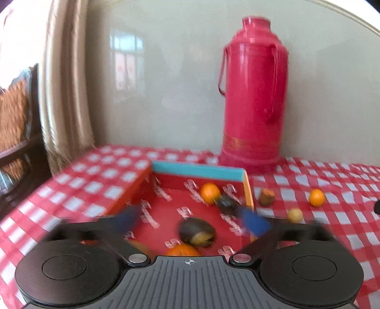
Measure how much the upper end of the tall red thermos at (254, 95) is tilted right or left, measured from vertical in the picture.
Right by 2°
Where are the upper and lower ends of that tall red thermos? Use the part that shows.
(253, 16) and (246, 175)
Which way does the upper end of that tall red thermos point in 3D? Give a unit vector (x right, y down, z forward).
[-0.02, -0.92, -0.38]
